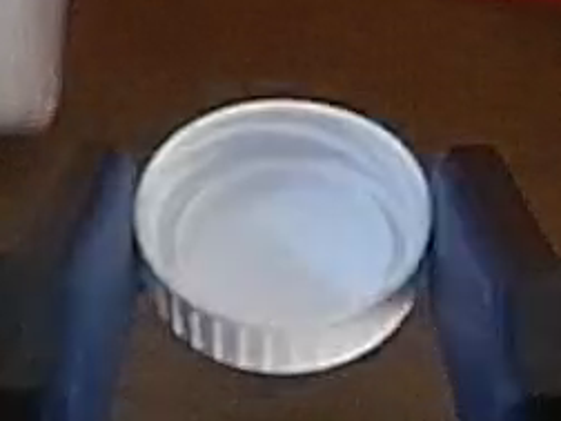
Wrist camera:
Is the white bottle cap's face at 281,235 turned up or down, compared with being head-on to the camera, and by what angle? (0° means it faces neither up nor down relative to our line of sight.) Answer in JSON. {"direction": "up", "degrees": 32}
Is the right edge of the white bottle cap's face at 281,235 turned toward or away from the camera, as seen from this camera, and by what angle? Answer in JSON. {"direction": "toward", "degrees": 1}
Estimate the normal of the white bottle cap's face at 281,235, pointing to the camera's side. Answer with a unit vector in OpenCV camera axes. [-0.02, -0.54, -0.84]
